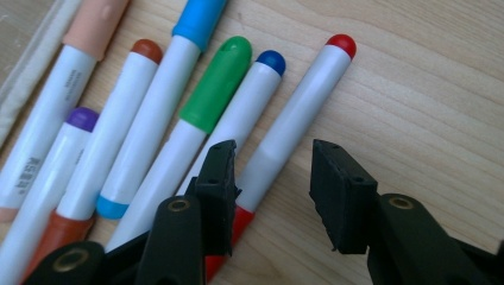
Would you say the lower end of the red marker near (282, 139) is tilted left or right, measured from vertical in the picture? Left.
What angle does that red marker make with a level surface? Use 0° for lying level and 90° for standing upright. 1°.
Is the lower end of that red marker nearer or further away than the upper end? Nearer.
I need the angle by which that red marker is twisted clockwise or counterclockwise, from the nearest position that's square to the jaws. Clockwise by 33°.
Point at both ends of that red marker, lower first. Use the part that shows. (223, 238) and (344, 34)
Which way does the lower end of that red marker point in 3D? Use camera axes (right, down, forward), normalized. [-0.52, 0.85, -0.07]
